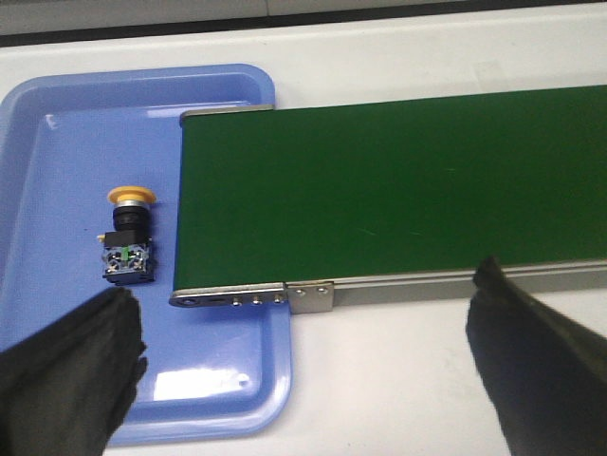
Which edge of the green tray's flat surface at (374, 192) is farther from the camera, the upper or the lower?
Upper

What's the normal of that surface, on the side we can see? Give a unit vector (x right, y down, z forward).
[-0.03, -0.42, -0.91]

